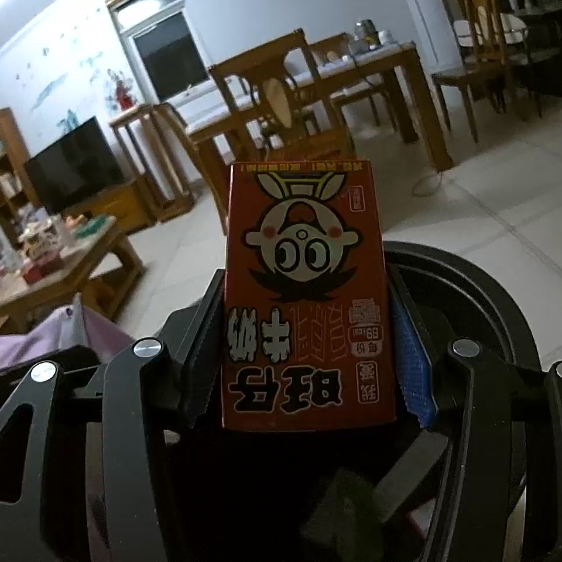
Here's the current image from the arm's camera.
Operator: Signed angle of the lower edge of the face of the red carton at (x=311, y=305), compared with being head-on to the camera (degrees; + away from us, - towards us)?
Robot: -6
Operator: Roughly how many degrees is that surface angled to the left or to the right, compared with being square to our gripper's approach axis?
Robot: to the right by 2 degrees
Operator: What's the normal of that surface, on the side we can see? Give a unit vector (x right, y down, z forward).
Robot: [-0.02, -0.17, -0.98]
